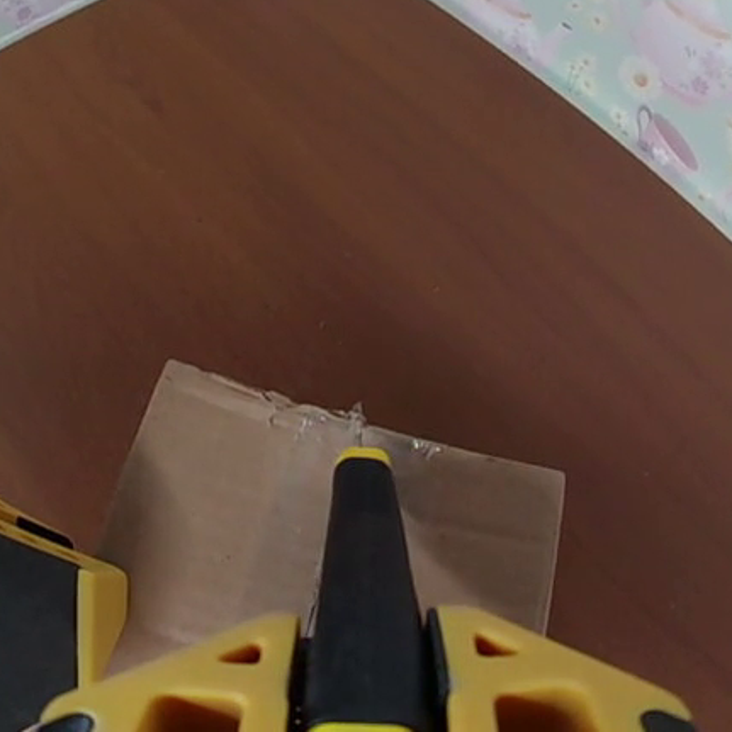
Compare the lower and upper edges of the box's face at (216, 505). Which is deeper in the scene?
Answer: Upper
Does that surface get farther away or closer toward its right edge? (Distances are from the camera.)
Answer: Closer
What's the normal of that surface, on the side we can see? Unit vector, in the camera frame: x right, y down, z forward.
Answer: (-0.09, -0.46, -0.88)
